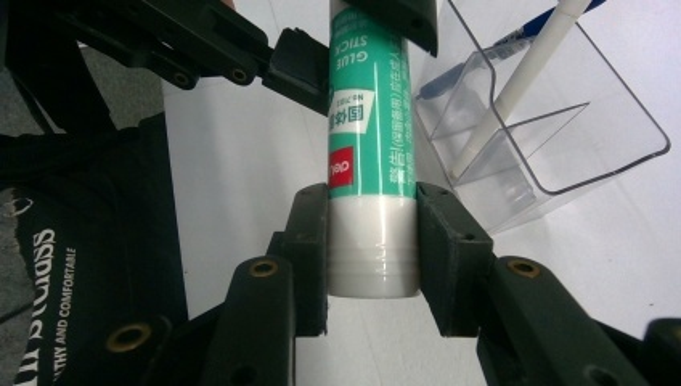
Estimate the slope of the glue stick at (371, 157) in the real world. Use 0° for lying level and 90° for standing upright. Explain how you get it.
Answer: Ends: upper (366, 5); lower (376, 298)
Axis, lower to upper (right, down, forward): x=-0.02, y=-0.99, z=0.14
Up: x=0.02, y=-0.36, z=-0.93
Result: 13 degrees
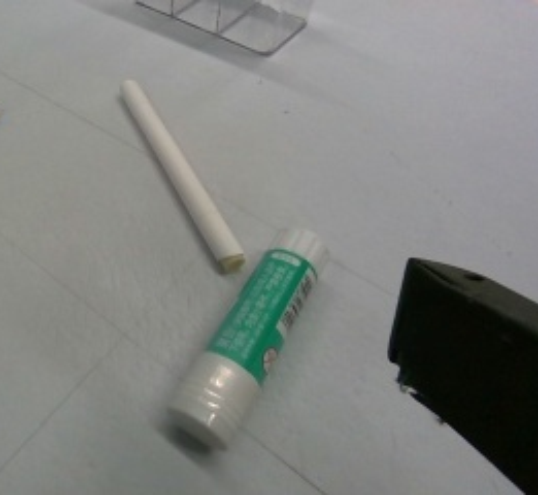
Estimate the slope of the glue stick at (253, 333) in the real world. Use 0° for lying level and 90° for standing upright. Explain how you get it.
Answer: Ends: upper (312, 233); lower (192, 435)
Axis, lower to upper (right, down, forward): x=0.43, y=-0.69, z=0.58
Up: x=0.20, y=-0.56, z=-0.80
Result: 1 degree
